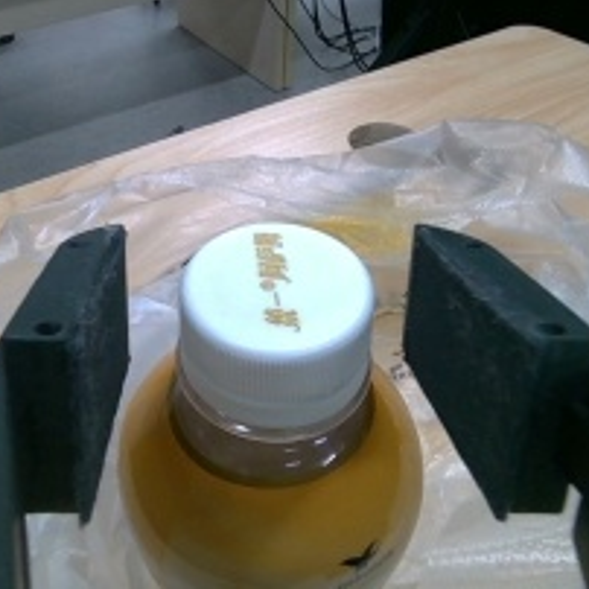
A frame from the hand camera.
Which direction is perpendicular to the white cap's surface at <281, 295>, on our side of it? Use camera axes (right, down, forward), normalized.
x=0.08, y=-0.68, z=-0.73
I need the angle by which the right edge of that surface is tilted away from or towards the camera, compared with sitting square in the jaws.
Towards by 1 deg
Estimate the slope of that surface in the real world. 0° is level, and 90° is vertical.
2 deg
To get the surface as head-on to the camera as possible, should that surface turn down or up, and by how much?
Turn it down by 43 deg
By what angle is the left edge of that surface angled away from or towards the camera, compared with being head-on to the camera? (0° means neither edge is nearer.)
Towards by 5 deg
